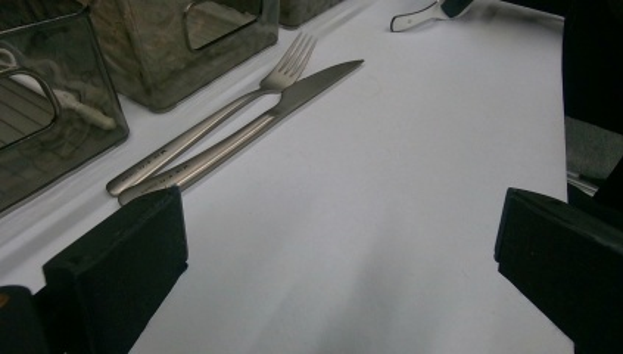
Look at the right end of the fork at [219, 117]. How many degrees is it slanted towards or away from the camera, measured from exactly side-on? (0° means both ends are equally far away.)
37° away from the camera
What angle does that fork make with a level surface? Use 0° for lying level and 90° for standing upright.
0°
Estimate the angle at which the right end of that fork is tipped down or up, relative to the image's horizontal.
34° up
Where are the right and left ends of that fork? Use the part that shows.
[321, 49] and [109, 191]
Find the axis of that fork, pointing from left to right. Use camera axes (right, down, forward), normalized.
x=0.54, y=-0.59, z=0.60
